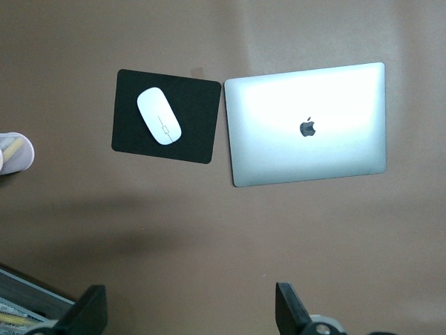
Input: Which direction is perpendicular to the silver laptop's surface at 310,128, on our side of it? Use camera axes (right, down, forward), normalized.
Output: [0.01, 0.12, -0.99]
